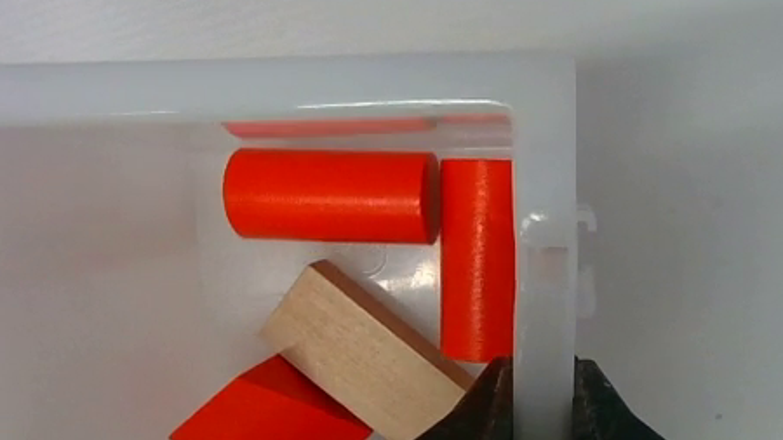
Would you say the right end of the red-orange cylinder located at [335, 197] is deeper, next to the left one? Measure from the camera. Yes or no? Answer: no
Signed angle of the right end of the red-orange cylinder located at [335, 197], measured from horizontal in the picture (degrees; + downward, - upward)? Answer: 0
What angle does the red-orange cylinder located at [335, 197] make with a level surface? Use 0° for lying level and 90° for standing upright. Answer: 9°
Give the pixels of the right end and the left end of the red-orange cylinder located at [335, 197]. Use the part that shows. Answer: [438, 198] and [224, 196]
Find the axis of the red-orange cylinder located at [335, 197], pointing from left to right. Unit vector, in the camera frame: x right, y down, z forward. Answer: [0.97, 0.00, -0.25]
